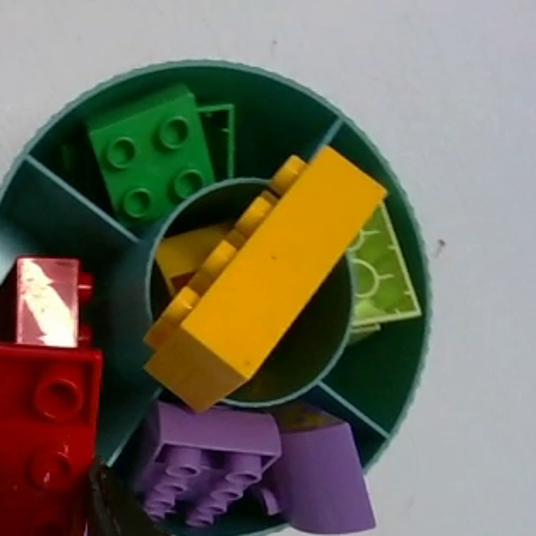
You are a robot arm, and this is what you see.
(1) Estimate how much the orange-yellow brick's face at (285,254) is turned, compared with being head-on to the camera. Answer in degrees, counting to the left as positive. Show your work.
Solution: Normal (right, down, forward): [0.50, -0.29, -0.81]
Result: -33
